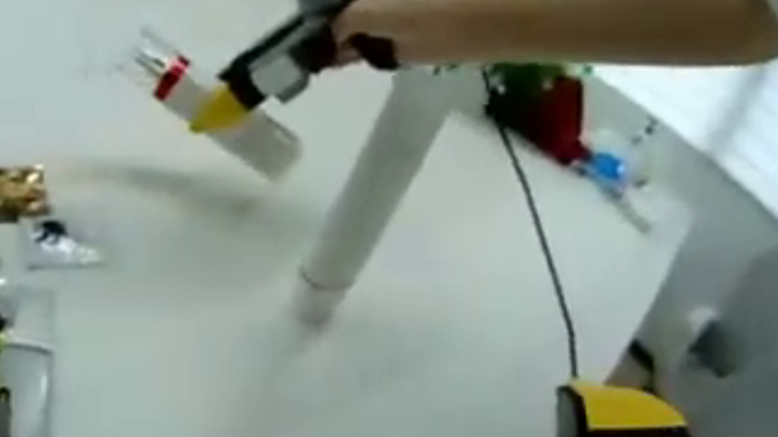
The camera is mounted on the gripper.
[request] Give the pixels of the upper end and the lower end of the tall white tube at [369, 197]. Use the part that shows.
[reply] [433, 75] and [301, 318]
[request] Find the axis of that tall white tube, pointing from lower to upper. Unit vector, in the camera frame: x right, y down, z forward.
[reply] x=0.45, y=-0.79, z=-0.42
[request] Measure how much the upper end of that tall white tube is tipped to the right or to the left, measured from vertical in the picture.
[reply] 29° to the right
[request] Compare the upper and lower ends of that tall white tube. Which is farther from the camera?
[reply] The lower end
